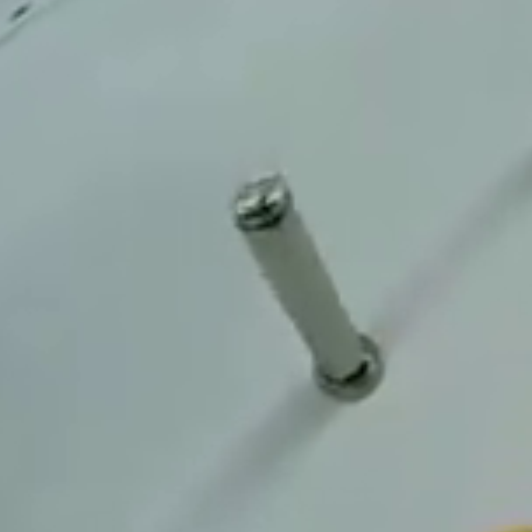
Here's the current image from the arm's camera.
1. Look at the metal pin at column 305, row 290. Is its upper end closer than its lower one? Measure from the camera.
Yes.
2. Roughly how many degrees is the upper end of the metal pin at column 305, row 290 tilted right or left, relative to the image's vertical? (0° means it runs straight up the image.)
29° left.
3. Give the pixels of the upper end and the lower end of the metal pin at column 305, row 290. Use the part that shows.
column 249, row 182 and column 366, row 395
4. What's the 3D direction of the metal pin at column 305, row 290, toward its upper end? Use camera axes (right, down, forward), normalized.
(-0.36, -0.61, -0.71)
